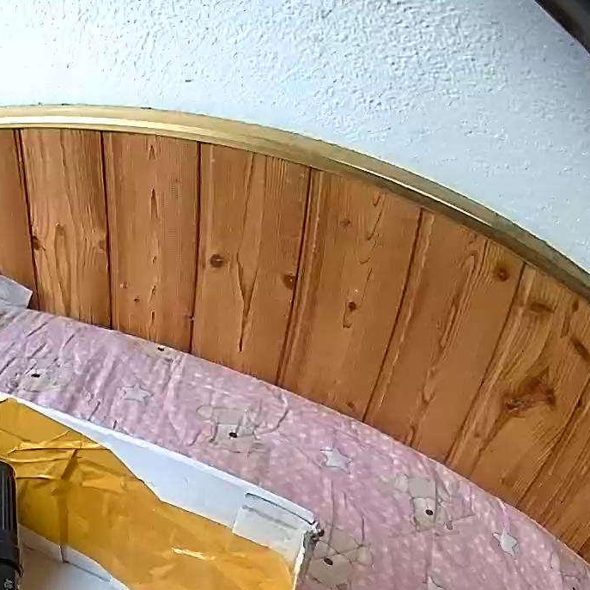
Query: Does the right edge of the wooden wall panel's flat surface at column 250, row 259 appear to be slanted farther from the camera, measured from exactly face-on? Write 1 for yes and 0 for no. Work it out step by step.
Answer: Normal (right, down, forward): [-0.21, 0.32, -0.92]
Result: 0
